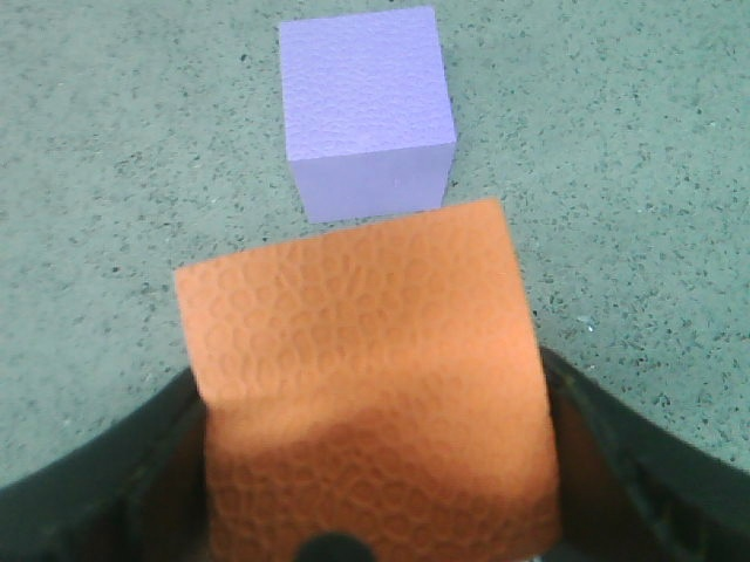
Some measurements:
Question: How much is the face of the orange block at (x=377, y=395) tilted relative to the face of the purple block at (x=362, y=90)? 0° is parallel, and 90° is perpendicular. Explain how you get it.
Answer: Normal (right, down, forward): x=0.06, y=-0.18, z=-0.98
Other normal: x=-0.04, y=-0.29, z=-0.96
Result: 8 degrees

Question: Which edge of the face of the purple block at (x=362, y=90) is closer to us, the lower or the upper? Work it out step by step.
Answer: Normal (right, down, forward): x=-0.04, y=-0.29, z=-0.96
Result: Lower

